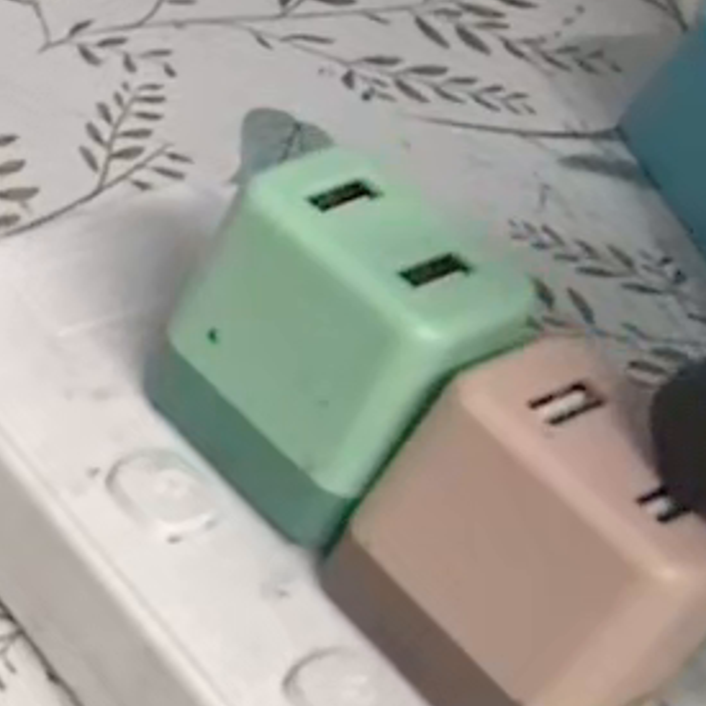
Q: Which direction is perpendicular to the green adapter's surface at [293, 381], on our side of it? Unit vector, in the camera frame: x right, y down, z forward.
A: (-0.64, 0.29, -0.72)
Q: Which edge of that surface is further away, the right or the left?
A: Left.
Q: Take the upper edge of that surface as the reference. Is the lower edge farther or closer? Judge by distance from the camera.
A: Farther.
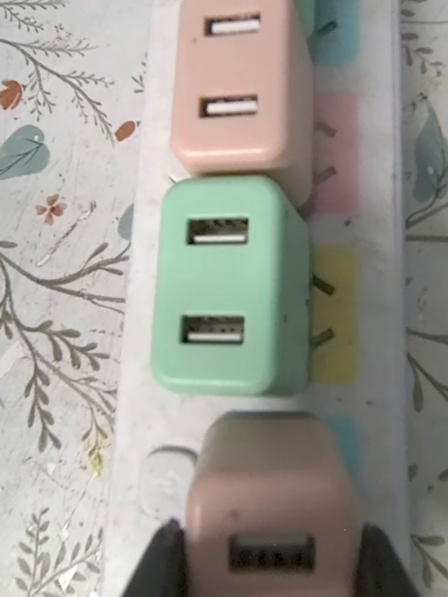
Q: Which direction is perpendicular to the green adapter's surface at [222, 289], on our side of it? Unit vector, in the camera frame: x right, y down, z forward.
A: (-0.28, -0.13, -0.95)
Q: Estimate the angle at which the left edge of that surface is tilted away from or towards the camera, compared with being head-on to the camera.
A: Away by 16°.
